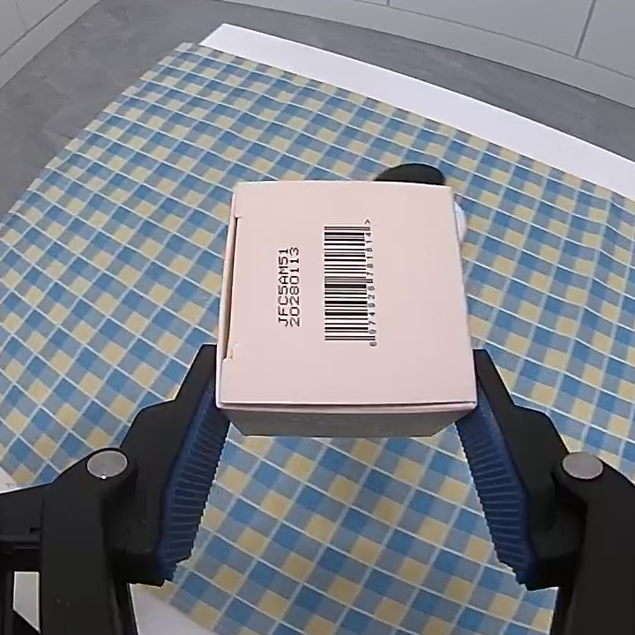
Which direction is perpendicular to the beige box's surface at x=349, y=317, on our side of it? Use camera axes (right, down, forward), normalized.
x=0.00, y=-0.32, z=-0.95
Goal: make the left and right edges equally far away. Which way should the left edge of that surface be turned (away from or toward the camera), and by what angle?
turn it 3 degrees away from the camera
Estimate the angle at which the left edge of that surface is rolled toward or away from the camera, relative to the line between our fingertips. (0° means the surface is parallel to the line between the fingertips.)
1 degree toward the camera
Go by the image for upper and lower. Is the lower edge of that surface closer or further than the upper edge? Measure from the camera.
closer
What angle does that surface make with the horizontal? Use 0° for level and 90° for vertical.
8 degrees
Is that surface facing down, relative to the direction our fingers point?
nope
